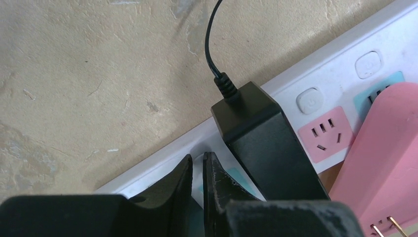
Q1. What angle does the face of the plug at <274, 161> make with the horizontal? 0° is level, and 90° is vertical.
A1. 2°

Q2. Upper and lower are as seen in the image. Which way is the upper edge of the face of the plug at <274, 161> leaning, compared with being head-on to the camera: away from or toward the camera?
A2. Toward the camera

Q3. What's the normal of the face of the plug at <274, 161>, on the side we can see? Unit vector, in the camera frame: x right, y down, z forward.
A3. (0.06, 0.33, -0.94)

